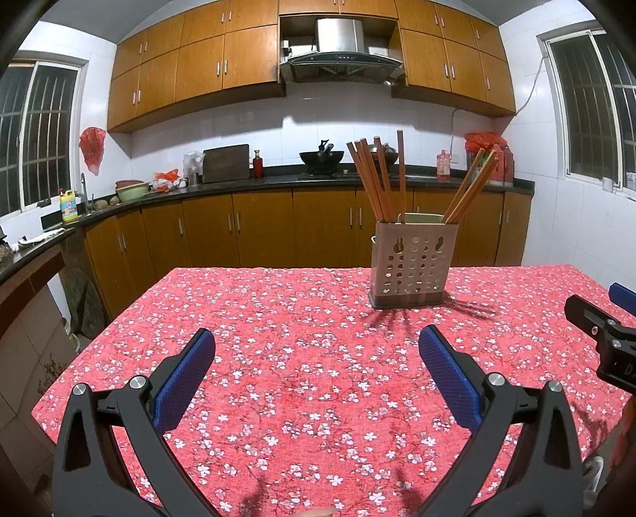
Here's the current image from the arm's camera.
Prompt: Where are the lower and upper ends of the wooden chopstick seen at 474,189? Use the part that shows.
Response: 449,224 and 496,153

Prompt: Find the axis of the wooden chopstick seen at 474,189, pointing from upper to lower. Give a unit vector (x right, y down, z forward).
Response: [-0.33, 0.69, 0.65]

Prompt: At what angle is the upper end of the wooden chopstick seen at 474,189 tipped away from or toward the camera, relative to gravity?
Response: 6 degrees toward.

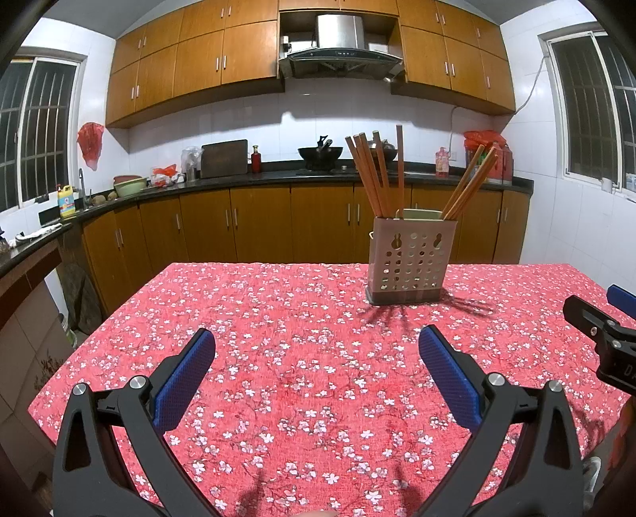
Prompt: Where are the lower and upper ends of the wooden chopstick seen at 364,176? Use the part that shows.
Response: 380,217 and 347,136

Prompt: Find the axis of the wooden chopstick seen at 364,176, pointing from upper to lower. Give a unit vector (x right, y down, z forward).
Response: [0.42, 0.74, 0.52]

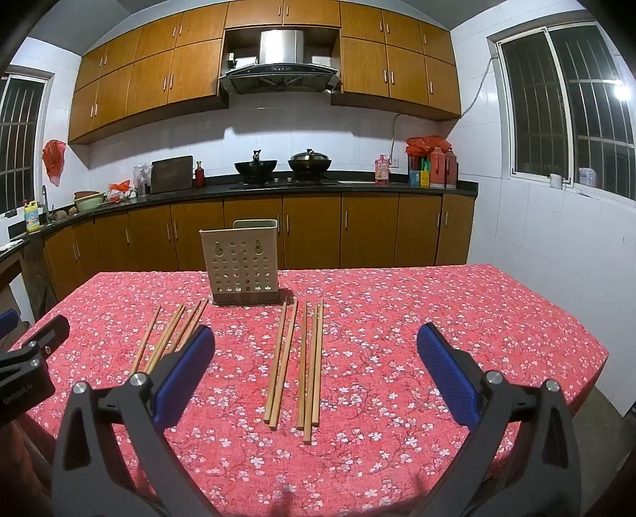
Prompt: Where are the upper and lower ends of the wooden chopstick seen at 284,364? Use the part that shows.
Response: 297,298 and 272,430

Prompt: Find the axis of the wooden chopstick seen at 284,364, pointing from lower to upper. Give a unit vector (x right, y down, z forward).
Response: [0.03, -0.36, 0.93]

